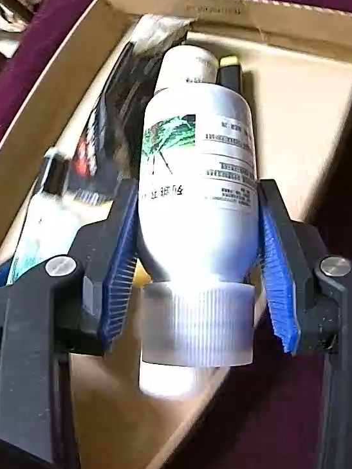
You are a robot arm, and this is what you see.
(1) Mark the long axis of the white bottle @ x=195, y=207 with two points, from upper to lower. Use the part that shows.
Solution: x=195, y=45 and x=196, y=367
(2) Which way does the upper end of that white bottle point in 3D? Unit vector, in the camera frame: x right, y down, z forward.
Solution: (0.01, -0.98, 0.18)
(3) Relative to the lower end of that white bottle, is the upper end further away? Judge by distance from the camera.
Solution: yep
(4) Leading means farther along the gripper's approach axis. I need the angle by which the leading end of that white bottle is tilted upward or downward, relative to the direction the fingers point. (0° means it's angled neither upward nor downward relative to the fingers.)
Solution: 45° up
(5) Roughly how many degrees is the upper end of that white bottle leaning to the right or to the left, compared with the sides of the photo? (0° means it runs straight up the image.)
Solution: 0°
